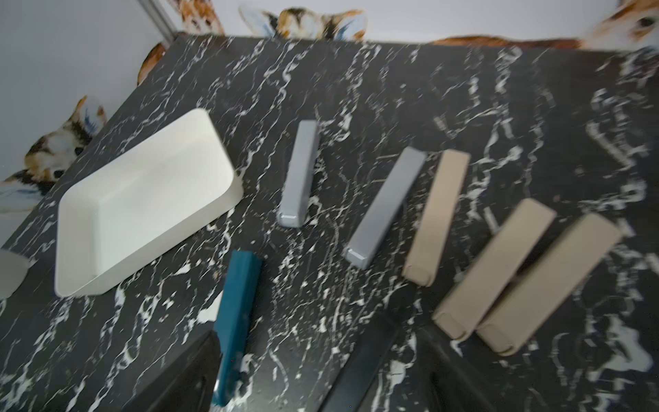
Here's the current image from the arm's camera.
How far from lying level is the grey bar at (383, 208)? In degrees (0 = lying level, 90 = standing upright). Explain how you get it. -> Ends: lower (352, 264); upper (417, 149)
Axis, upper to lower (right, down, forward): (-0.55, 0.80, -0.25)
Up: (-0.19, -0.44, -0.88)
Result: 2 deg
